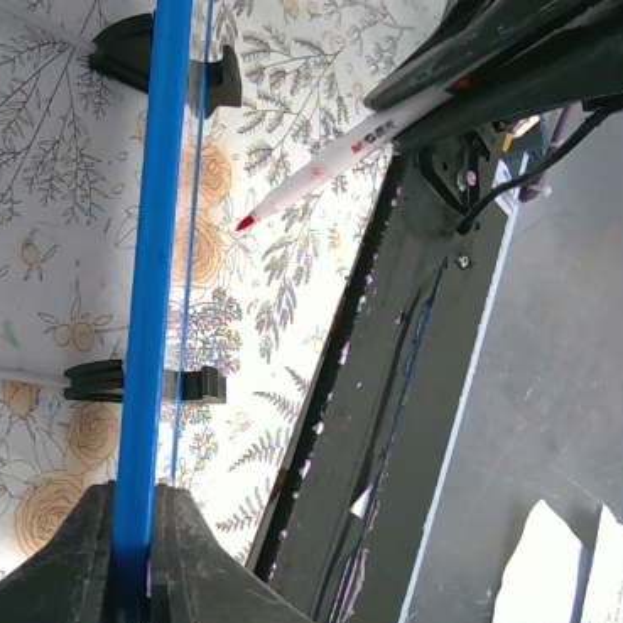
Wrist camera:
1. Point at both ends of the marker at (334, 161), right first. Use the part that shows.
(444, 86) and (236, 228)
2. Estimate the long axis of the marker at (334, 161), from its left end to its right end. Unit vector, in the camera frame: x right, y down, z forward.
x=0.84, y=-0.50, z=-0.18
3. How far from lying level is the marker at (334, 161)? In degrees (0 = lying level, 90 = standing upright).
54°
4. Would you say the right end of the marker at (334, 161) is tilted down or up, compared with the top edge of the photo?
up
